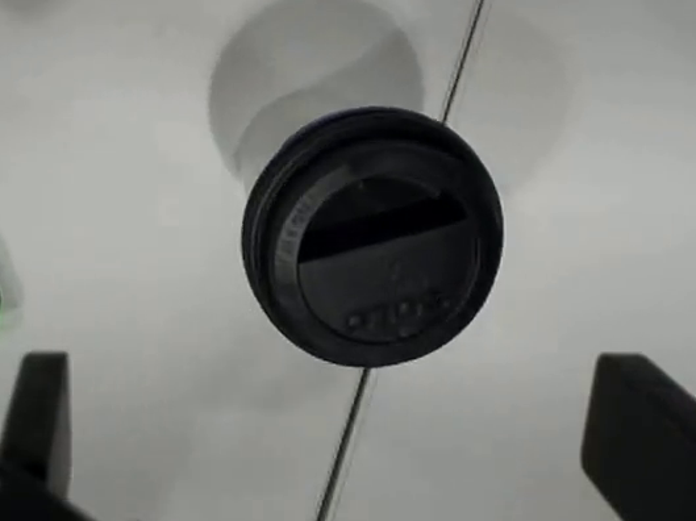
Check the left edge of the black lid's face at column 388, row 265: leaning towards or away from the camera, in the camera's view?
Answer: Towards the camera.
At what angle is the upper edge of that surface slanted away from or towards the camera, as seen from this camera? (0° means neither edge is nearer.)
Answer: 18° towards the camera.
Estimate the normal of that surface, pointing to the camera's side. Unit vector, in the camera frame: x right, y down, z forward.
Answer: (0.24, 0.29, -0.93)
